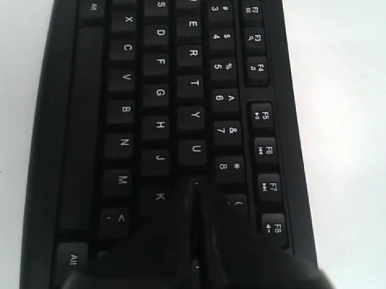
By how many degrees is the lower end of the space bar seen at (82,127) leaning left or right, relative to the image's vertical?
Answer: 5° left
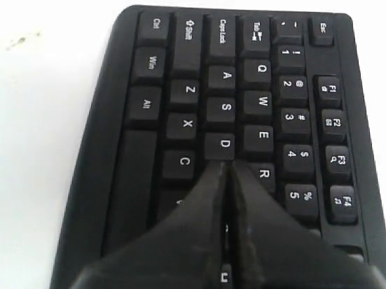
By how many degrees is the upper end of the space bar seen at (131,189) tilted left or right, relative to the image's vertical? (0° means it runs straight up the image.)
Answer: 9° right
